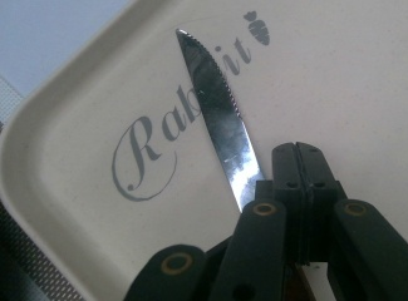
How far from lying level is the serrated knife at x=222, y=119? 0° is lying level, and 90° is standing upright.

1 degree

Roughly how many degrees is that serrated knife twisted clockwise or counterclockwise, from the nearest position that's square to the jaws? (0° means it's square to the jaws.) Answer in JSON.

{"direction": "counterclockwise", "degrees": 25}

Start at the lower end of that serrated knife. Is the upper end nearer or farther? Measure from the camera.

farther

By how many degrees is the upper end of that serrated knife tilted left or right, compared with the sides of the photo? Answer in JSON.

{"direction": "left", "degrees": 21}

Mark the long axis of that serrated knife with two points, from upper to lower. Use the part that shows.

x=187, y=26 and x=255, y=204

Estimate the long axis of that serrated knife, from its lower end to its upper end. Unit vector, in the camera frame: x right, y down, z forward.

[-0.31, -0.91, 0.29]

